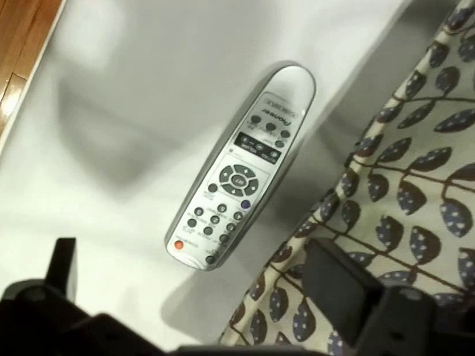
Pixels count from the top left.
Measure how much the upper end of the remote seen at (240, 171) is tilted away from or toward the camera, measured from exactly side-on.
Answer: 0°
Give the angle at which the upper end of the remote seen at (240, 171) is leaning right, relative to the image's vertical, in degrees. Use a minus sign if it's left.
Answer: 29
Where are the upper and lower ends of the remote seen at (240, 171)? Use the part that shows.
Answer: (299, 65) and (188, 266)
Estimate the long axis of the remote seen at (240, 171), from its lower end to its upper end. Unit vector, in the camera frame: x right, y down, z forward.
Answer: x=0.47, y=-0.88, z=-0.02
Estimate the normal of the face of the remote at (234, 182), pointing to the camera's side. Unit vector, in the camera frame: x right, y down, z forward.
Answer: x=0.22, y=0.14, z=-0.97
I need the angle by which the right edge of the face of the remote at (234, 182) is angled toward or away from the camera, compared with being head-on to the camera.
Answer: 12° away
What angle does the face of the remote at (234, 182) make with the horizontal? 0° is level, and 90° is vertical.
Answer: 3°
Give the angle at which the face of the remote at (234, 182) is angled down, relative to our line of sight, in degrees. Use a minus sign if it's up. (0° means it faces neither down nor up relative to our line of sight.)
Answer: 9
